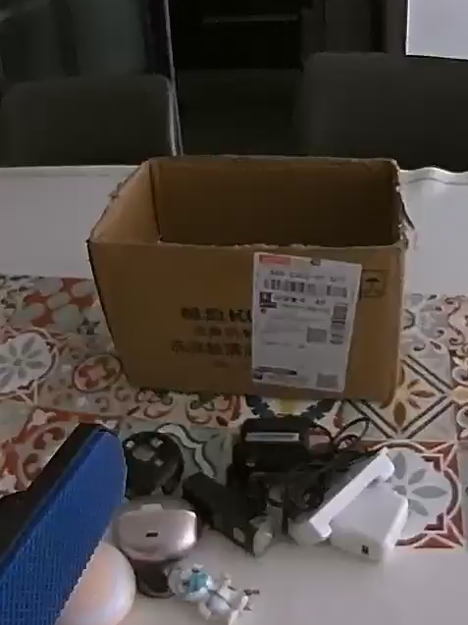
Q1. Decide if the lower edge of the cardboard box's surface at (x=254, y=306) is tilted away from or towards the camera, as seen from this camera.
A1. Away.

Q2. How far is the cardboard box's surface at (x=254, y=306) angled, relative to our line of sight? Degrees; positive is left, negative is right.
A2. 13

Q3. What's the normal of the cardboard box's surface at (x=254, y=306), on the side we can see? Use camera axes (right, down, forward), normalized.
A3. (-0.20, 0.63, -0.75)

